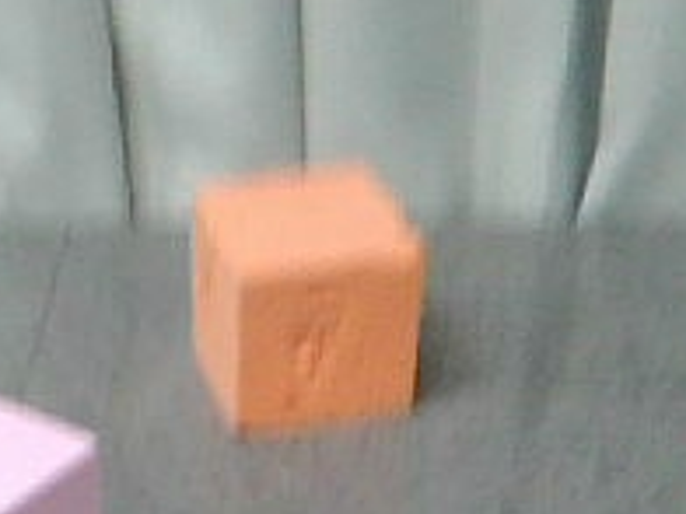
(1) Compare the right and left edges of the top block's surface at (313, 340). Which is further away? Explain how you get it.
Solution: Normal (right, down, forward): (0.31, 0.45, -0.84)
Result: right
